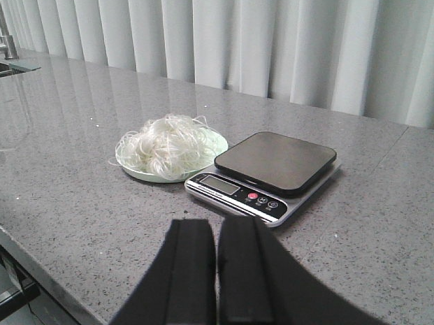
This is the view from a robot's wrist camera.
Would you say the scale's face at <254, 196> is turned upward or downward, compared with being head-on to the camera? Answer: Up
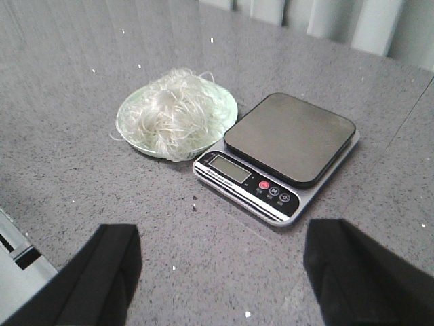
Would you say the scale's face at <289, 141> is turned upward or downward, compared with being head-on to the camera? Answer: Up
